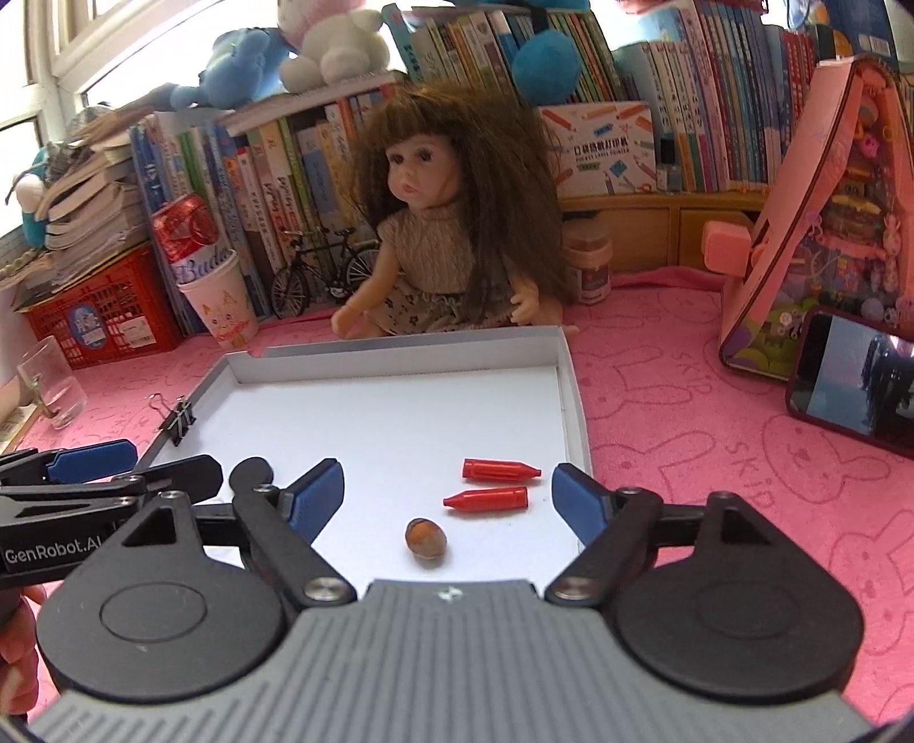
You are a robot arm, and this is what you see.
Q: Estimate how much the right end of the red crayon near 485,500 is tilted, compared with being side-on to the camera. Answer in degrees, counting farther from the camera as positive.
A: -5
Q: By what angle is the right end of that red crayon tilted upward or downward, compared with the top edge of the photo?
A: 5 degrees upward
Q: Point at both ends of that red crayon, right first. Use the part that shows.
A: 527,496 and 443,503
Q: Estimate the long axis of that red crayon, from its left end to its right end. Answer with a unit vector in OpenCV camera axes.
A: [0.99, -0.11, -0.12]
